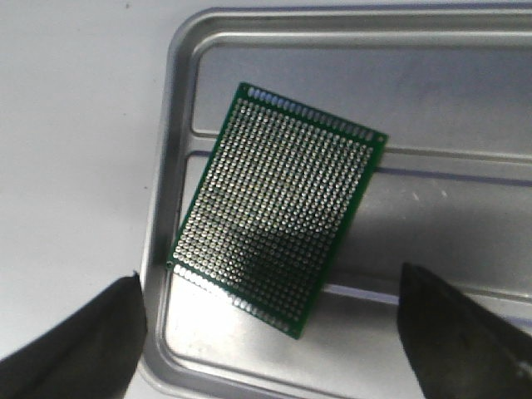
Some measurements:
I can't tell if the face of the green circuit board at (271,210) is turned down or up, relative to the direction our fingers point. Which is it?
up
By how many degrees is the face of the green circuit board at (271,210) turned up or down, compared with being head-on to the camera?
up by 1°
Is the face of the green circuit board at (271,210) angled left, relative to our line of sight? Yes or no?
yes
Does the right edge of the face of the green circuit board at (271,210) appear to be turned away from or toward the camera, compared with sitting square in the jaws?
toward
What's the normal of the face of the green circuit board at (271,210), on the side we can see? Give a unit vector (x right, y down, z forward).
[-0.27, -0.04, -0.96]
